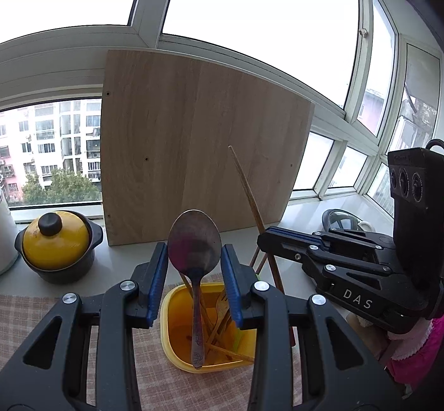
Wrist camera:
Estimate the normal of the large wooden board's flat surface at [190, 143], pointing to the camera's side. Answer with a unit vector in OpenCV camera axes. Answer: x=0.49, y=0.50, z=-0.72
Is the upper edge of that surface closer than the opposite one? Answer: yes
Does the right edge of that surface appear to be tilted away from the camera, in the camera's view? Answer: yes
